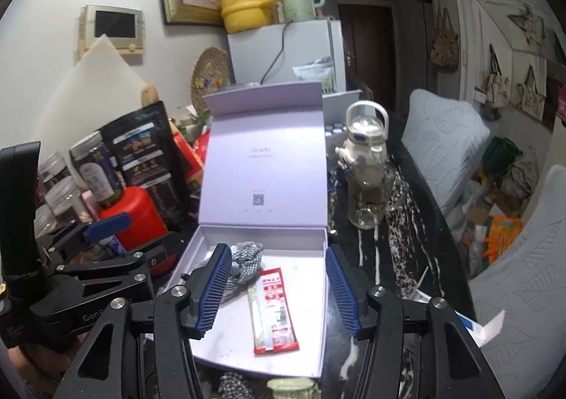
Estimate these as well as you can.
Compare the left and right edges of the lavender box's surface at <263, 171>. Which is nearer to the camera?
the right edge
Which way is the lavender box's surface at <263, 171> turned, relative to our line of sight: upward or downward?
upward
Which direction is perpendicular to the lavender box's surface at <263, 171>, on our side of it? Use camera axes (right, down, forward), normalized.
x=-0.17, y=-0.20, z=-0.96
